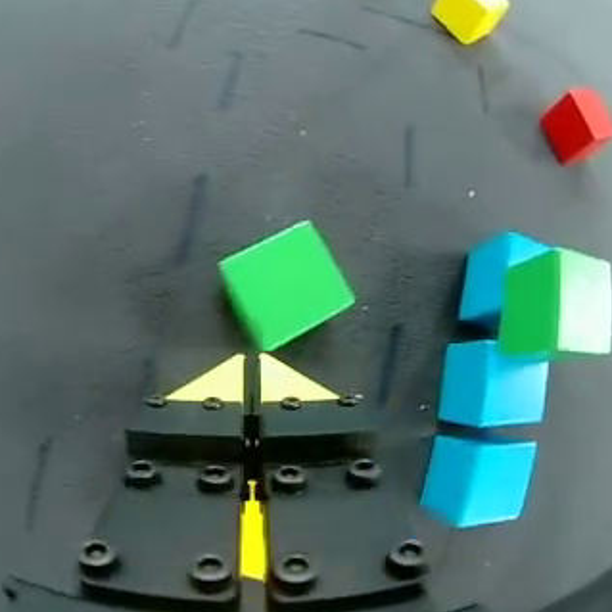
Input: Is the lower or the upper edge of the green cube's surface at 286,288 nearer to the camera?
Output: The lower edge.
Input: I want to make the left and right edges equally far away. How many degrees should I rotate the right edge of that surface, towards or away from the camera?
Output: Turn it 9° towards the camera.
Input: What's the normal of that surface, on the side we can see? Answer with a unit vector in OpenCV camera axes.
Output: x=0.20, y=-0.12, z=-0.97
